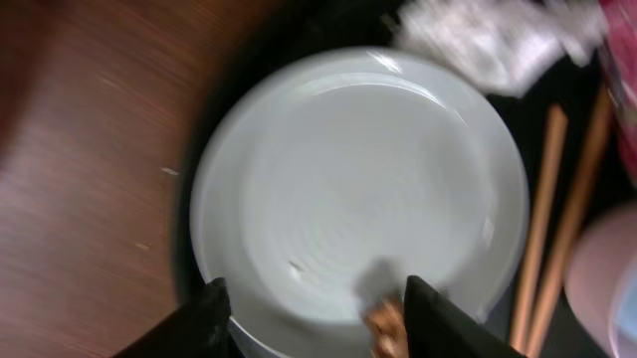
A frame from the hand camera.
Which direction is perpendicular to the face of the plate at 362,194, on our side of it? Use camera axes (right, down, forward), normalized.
[0.10, 0.24, -0.96]

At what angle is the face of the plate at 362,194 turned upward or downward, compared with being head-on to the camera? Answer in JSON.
{"direction": "down", "degrees": 17}

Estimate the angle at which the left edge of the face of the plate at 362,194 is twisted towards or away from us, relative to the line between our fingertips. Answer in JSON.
{"direction": "towards", "degrees": 6}

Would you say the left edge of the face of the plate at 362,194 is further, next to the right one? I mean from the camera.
no

